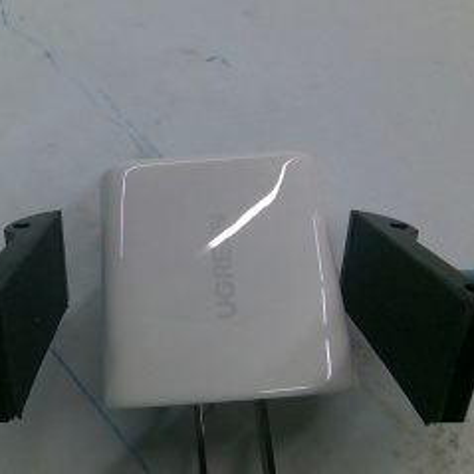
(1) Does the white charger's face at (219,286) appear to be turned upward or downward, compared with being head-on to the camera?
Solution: Up.
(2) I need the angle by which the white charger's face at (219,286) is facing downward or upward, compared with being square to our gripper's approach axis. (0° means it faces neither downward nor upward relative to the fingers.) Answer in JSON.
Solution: {"direction": "up", "degrees": 39}
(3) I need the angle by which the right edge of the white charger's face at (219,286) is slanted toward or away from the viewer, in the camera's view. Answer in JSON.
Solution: {"direction": "away", "degrees": 3}
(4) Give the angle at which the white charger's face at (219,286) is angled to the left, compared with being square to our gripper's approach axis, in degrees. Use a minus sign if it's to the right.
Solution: 4
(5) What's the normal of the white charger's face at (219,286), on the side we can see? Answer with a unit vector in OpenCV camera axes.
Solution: [0.09, -0.36, -0.93]
